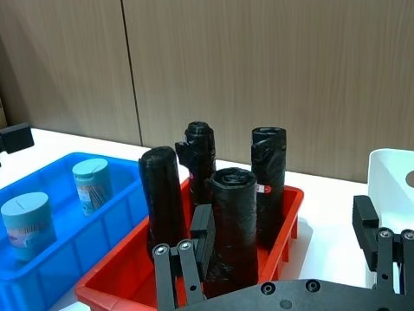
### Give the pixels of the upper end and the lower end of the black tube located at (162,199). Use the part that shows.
(156,147) and (169,254)

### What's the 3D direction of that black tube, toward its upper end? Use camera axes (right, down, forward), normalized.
(-0.07, -0.91, -0.40)

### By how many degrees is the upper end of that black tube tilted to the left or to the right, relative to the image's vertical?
7 deg to the left

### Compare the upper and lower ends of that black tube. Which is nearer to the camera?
the upper end

